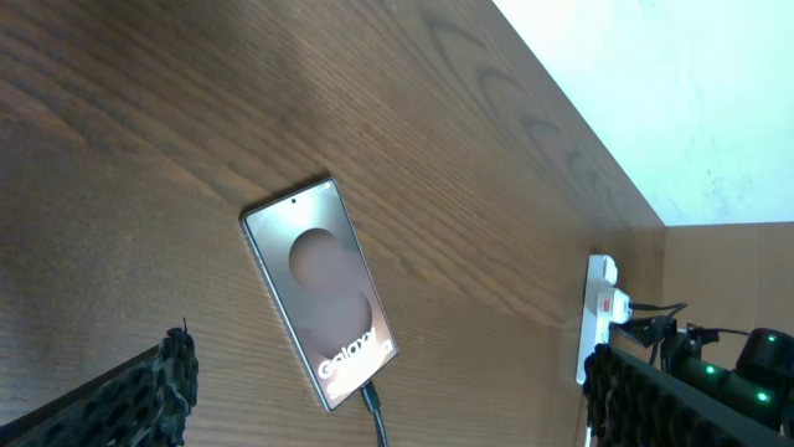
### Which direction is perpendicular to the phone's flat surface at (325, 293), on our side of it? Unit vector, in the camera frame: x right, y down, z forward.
x=0.66, y=-0.01, z=-0.75

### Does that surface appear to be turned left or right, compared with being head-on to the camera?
Right.

